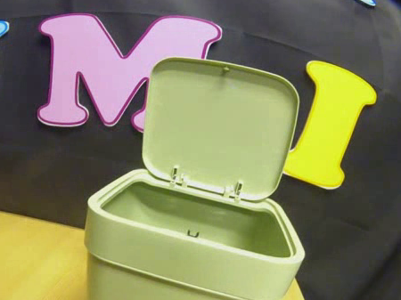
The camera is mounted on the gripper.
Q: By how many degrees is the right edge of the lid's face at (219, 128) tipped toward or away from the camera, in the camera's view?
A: Toward the camera by 4°
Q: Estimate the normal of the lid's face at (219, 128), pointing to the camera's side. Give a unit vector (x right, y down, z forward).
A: x=-0.15, y=0.13, z=-0.98
